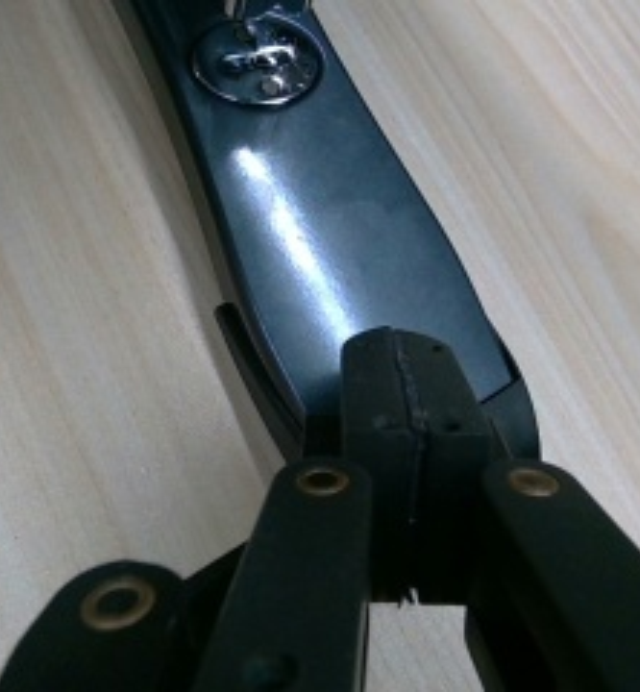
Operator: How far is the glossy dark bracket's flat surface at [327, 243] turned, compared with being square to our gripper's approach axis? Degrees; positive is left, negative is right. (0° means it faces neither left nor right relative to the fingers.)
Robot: -17
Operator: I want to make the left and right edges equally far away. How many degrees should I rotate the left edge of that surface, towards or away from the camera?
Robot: turn it 15 degrees away from the camera
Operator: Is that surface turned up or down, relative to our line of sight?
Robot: up
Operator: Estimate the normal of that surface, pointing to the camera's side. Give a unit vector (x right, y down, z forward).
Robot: [0.22, -0.30, -0.93]
